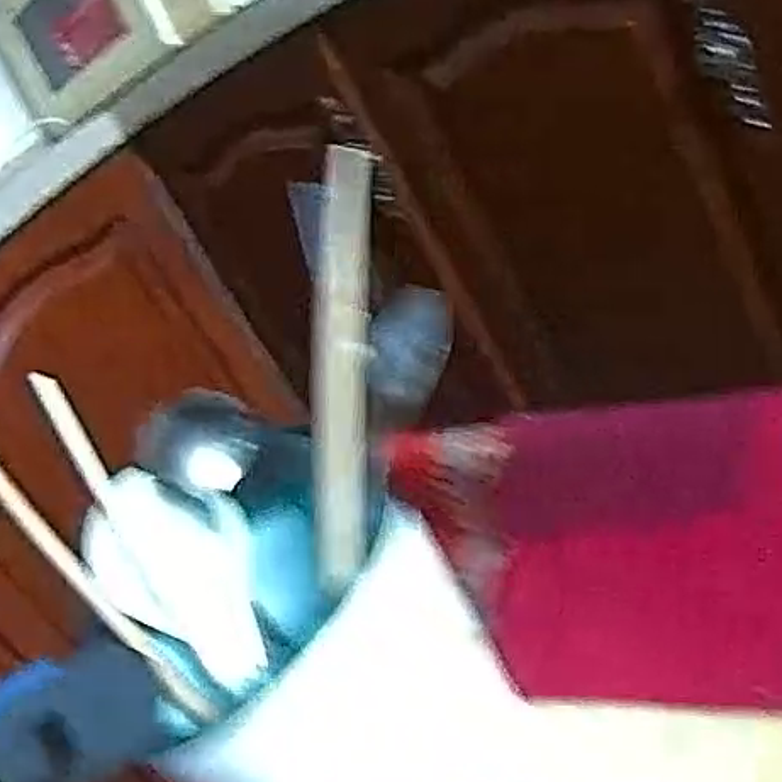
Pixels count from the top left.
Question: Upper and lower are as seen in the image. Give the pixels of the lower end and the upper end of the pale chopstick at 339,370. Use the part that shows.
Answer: 344,600 and 350,141

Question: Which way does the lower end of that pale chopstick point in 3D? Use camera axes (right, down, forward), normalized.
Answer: [0.00, 0.96, 0.27]

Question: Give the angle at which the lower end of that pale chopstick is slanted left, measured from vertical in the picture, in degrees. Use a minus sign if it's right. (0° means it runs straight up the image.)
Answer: 1

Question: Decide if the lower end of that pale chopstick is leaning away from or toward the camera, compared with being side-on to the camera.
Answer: Away.

